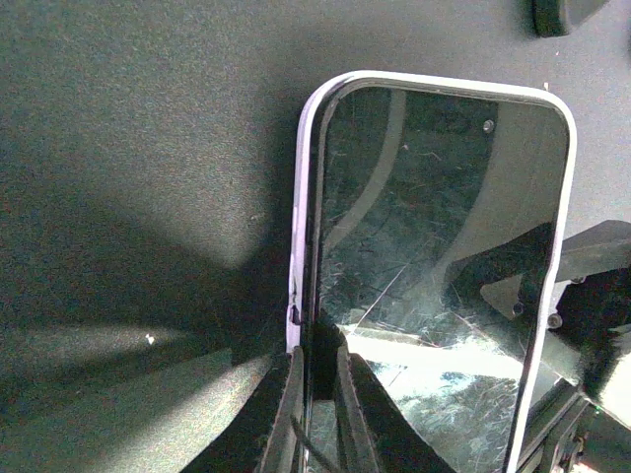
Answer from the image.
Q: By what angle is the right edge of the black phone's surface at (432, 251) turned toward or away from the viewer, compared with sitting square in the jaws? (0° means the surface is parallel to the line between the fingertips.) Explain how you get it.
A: Normal (right, down, forward): x=0.17, y=0.17, z=-0.97
Line between the fingertips: x=1.00, y=0.00, z=-0.02
Result: 11 degrees away from the viewer.
